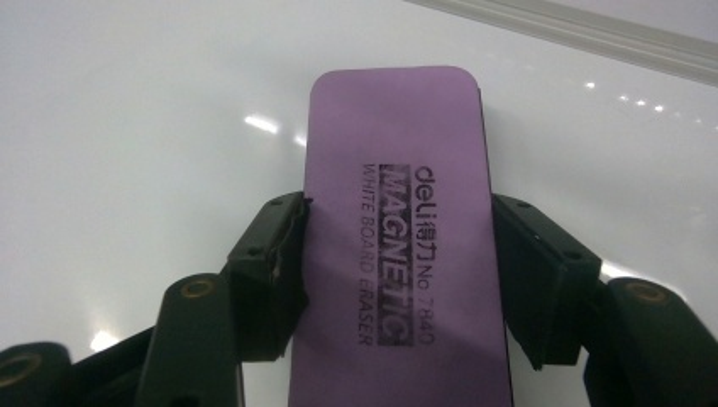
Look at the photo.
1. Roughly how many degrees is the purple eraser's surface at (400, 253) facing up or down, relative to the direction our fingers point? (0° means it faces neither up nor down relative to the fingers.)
Up by 33 degrees
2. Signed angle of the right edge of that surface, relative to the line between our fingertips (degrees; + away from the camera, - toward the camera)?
-5
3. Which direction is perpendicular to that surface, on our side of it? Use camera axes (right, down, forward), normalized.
x=-0.09, y=-0.25, z=-0.96
